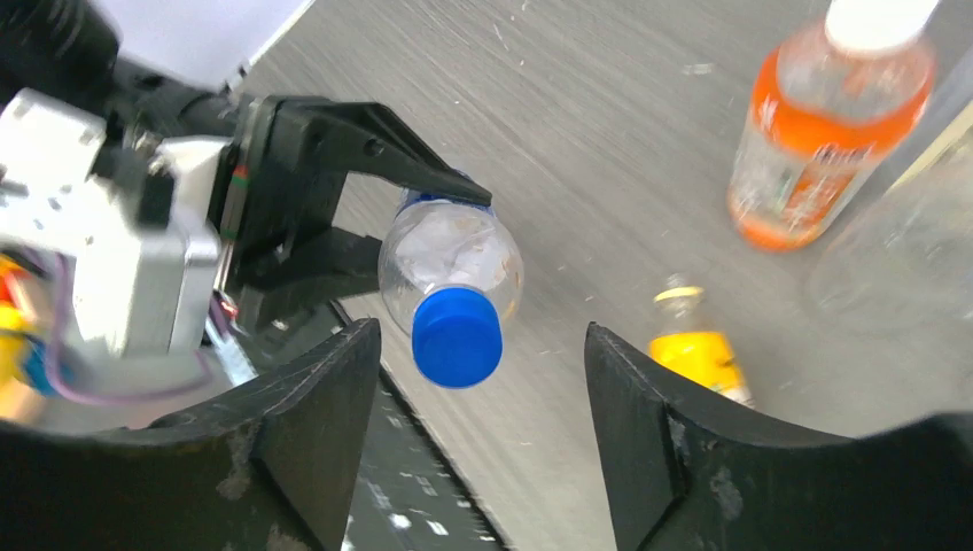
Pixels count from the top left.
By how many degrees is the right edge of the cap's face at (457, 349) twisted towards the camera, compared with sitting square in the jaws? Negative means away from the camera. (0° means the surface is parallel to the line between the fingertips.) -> 1
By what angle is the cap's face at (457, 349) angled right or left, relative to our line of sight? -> left by 5°
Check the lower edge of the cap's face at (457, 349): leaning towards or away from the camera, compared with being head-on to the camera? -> away
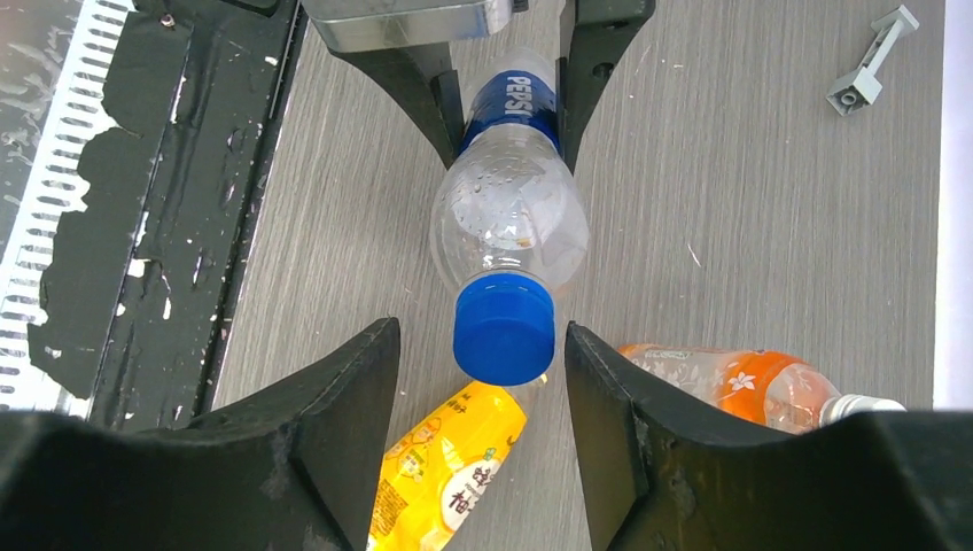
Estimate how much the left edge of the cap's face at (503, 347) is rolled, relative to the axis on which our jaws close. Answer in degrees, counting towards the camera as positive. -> 2
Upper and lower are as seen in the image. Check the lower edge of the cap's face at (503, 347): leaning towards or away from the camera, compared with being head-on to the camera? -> away
